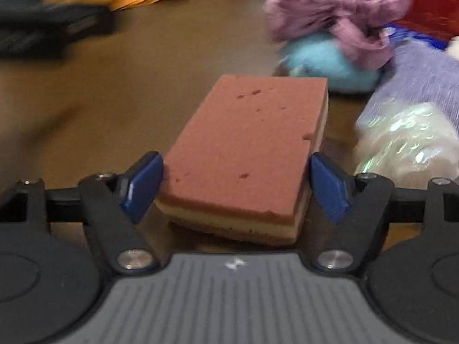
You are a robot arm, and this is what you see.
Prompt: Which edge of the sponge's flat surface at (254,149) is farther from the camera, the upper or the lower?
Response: Upper.

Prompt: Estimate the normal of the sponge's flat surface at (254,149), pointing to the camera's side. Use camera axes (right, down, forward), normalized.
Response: [-0.15, -0.62, -0.77]

